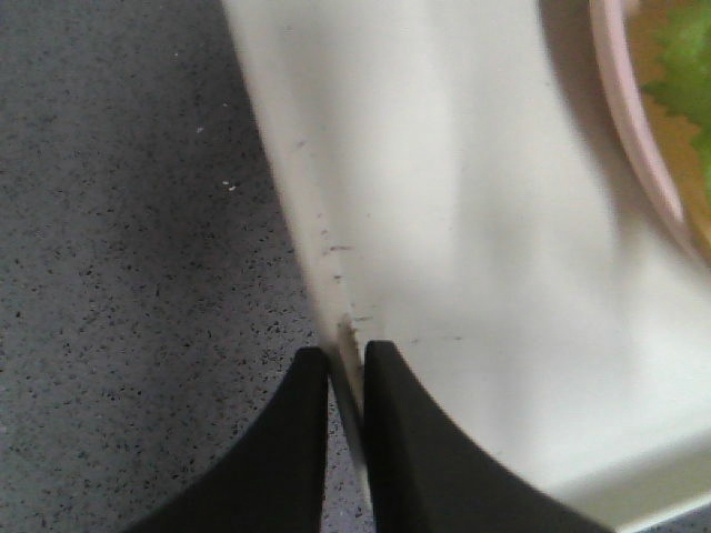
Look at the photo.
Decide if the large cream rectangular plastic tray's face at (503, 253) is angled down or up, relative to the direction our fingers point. Up
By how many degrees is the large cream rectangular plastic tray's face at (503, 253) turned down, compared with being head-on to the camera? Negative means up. 4
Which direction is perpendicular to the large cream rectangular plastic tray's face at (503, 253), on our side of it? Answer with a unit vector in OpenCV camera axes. [0.02, 0.08, -1.00]
